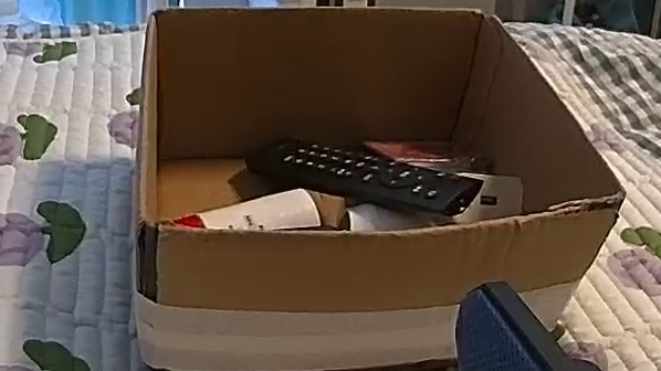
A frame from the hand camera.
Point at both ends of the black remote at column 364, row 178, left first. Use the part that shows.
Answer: column 247, row 154 and column 479, row 200
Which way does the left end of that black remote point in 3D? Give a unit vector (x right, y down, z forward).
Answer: [-0.76, -0.17, 0.63]
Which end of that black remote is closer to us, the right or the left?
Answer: Right.
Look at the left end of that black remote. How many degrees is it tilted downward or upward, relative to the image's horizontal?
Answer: 11 degrees up.
